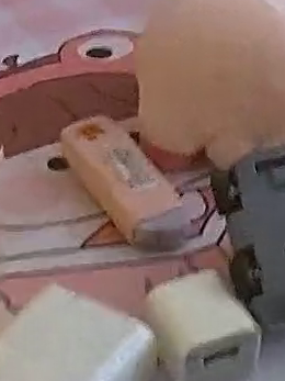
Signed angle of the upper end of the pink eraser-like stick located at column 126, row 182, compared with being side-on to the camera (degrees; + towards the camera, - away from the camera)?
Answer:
-40
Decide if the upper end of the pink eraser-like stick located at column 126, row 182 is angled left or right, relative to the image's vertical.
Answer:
Left
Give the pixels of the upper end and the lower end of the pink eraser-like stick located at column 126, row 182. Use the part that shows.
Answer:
column 75, row 120 and column 177, row 246
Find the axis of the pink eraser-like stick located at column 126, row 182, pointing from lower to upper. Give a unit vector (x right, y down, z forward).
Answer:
(-0.49, -0.62, 0.61)
